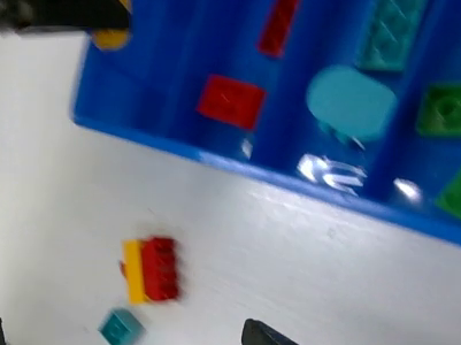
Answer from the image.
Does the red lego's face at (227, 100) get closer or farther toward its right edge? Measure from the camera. closer
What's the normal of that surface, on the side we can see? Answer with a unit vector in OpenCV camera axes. [-0.27, 0.00, -0.96]
